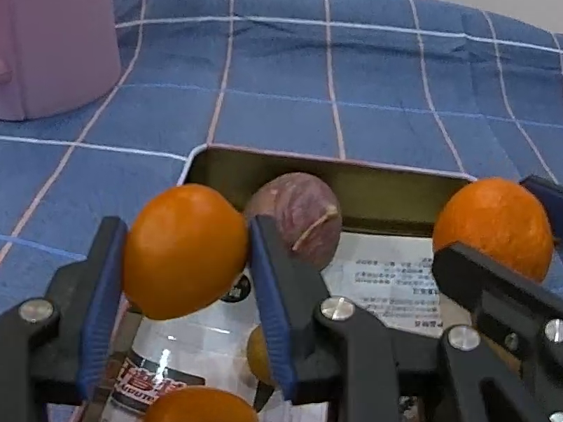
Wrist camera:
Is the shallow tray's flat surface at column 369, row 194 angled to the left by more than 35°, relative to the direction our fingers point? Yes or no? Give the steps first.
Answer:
Normal (right, down, forward): x=-0.11, y=0.74, z=-0.67
Fingers: x=-0.21, y=-0.46, z=0.86
Result: No.
